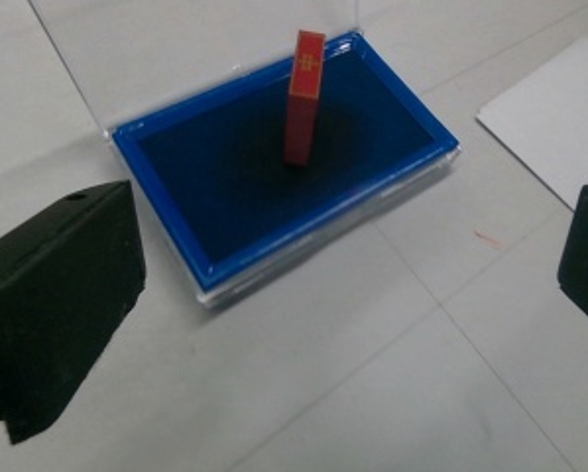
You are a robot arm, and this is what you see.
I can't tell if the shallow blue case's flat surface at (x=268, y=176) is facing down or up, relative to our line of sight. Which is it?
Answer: up
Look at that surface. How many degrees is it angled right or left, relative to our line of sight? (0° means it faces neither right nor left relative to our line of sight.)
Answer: 0 degrees
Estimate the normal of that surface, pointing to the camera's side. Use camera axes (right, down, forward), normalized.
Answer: [0.06, -0.42, -0.90]
